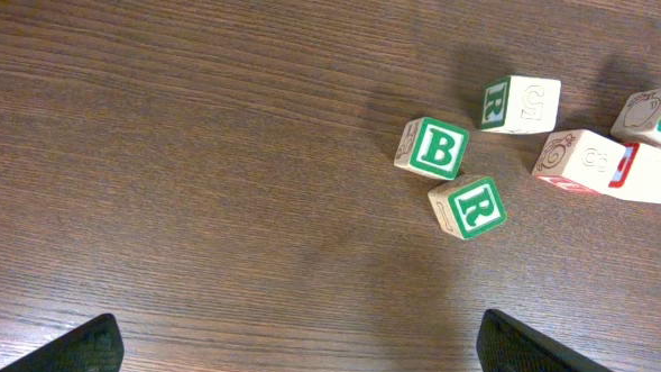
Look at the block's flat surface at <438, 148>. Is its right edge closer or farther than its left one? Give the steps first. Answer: Normal (right, down, forward): x=0.10, y=0.06, z=-0.99
Result: farther
